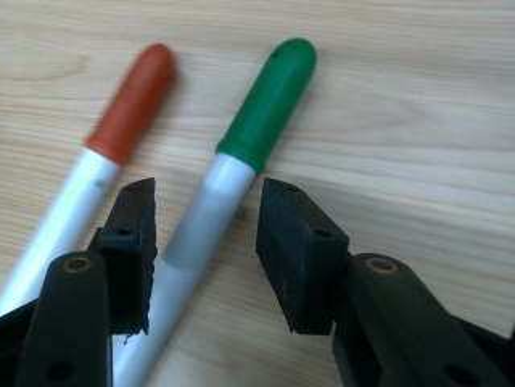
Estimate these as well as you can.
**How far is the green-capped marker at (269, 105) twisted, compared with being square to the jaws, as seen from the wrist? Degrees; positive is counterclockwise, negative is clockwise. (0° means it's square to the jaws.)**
-31

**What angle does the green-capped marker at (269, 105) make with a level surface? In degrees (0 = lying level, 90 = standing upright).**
1 deg

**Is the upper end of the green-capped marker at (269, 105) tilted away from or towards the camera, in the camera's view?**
away

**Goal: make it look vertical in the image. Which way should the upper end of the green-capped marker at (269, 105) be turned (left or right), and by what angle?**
turn it 29 deg left

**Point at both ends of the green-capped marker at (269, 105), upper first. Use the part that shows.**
(306, 40) and (237, 162)

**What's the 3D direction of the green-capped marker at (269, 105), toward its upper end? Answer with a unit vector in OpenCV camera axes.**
x=0.47, y=-0.87, z=0.15

